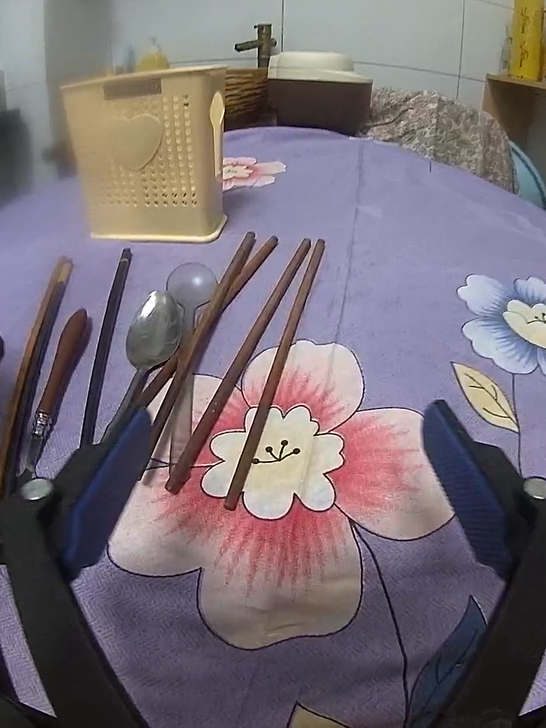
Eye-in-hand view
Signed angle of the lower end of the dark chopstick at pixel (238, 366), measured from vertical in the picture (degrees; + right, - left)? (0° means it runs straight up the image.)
-29
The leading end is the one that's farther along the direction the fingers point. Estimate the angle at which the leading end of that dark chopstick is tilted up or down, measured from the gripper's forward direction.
up by 18 degrees
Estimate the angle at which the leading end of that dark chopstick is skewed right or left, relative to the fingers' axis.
right by 16 degrees
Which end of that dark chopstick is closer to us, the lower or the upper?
lower
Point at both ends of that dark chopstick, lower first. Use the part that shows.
(169, 491) and (308, 239)
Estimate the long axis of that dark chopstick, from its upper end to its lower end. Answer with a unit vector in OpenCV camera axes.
[-0.29, 0.64, -0.71]
